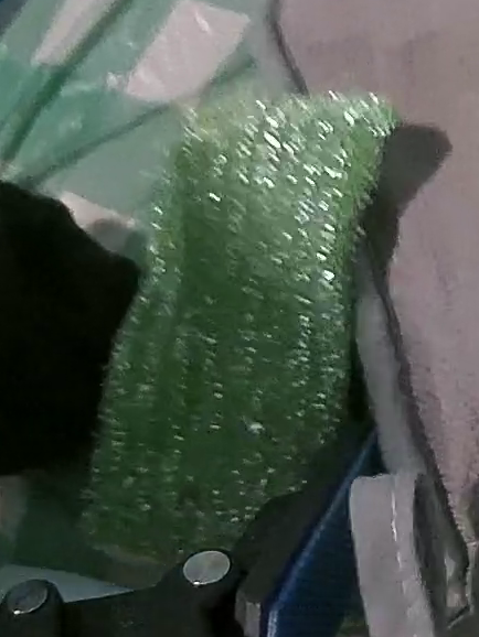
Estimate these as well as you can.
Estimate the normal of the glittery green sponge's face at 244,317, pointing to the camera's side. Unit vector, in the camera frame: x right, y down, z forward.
x=-0.69, y=-0.05, z=-0.72
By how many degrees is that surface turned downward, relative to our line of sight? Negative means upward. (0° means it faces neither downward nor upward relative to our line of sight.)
-4
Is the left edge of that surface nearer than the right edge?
No
